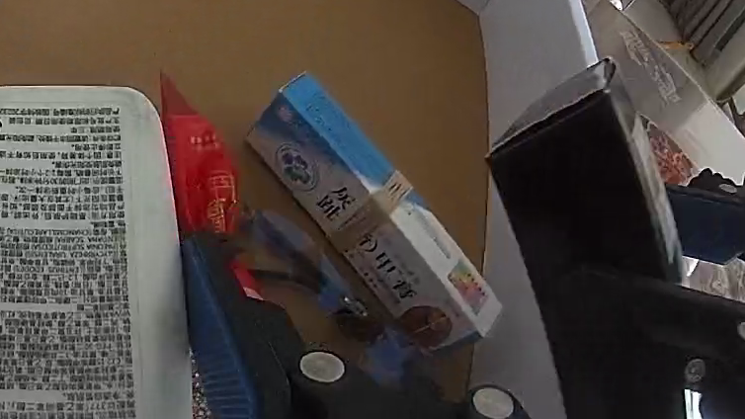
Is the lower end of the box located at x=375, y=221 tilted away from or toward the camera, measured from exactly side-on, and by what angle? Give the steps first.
Ends: lower x=468, y=349; upper x=273, y=97
Axis, upper to lower (right, down, forward): (0.64, 0.77, 0.03)
Result: away by 3°
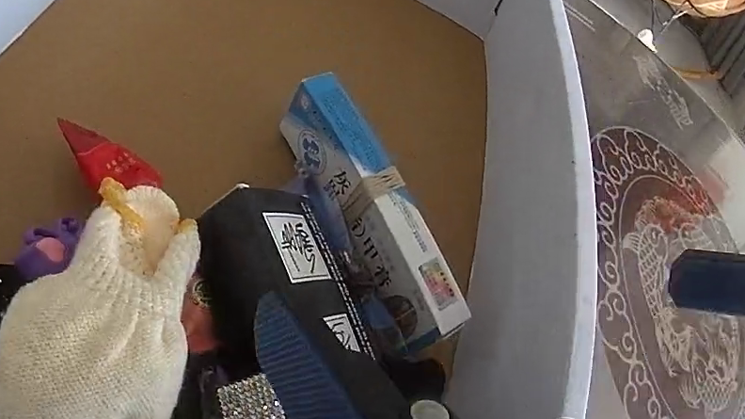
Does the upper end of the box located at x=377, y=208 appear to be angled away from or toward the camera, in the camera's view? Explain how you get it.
Ends: upper x=302, y=81; lower x=442, y=339
Axis, lower to upper (right, down, forward): (-0.49, -0.83, 0.25)
Result: away
